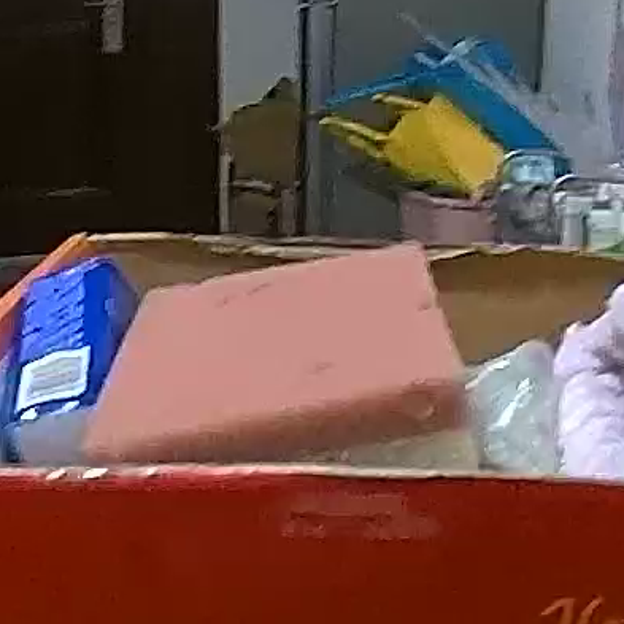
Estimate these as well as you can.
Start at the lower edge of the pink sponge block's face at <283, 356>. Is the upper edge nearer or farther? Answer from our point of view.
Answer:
farther
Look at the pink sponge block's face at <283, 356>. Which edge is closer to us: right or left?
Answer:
right
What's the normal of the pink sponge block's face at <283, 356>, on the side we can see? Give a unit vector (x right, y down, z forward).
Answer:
x=-0.18, y=-0.93, z=-0.31
